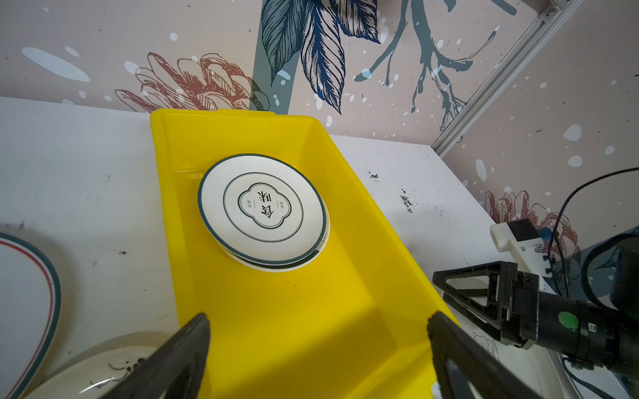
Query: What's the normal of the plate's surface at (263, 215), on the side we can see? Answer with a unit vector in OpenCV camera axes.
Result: [0.44, -0.62, -0.65]
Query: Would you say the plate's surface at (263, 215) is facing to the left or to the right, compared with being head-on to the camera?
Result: Right
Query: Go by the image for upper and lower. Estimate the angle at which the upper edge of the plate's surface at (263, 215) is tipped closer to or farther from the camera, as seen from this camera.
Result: Farther by 36°
